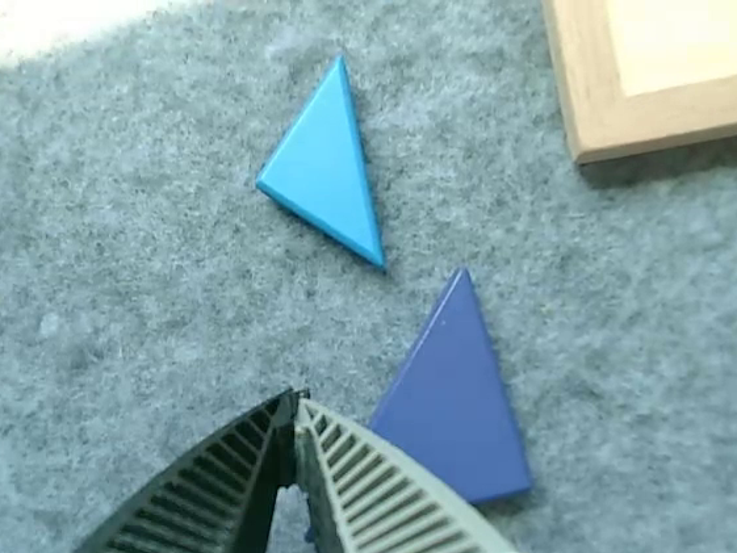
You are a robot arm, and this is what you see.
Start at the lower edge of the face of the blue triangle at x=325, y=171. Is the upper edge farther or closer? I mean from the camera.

farther

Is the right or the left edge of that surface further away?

left

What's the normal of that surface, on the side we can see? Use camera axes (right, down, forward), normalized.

(-0.13, -0.13, -0.98)

